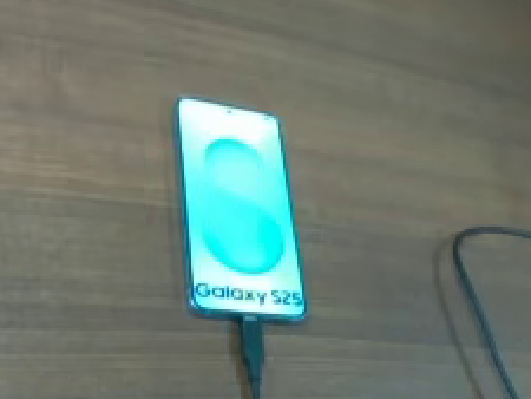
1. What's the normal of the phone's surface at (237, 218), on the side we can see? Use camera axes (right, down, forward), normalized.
[0.40, -0.55, -0.74]
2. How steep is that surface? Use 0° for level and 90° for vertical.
1°
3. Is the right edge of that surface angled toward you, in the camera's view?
no
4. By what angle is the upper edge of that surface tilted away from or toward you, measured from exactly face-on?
35° away
